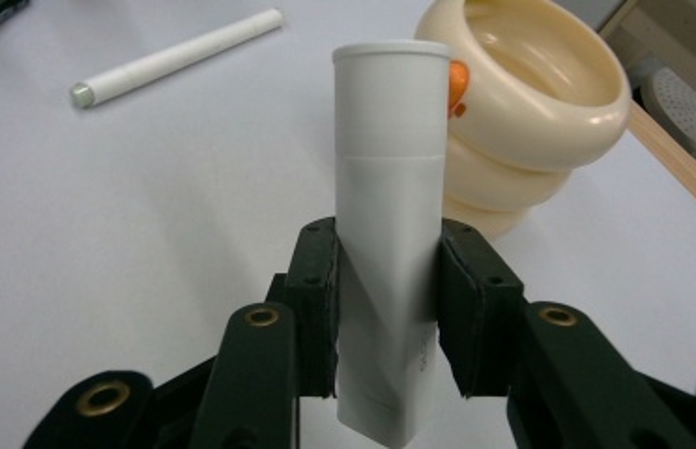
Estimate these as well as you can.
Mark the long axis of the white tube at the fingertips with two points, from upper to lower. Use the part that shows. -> [389, 42] and [384, 445]
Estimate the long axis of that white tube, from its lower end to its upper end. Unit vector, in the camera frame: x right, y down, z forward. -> [-0.01, -0.97, -0.23]
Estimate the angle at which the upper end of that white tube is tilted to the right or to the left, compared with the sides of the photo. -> To the right by 1°.
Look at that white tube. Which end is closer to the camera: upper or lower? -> The upper end.
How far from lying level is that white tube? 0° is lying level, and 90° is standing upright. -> 42°.
